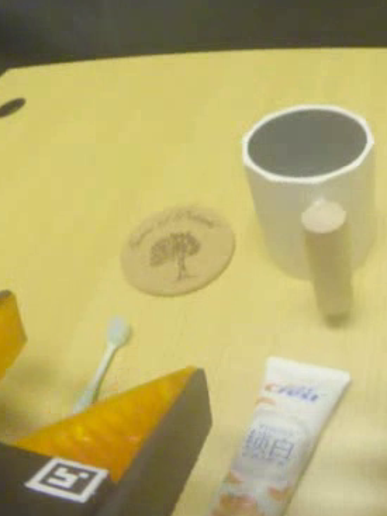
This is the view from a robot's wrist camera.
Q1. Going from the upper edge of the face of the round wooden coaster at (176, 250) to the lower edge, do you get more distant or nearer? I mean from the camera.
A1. Nearer

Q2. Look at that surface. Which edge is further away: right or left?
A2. Left

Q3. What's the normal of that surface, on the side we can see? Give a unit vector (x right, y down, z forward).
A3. (-0.27, -0.56, -0.78)

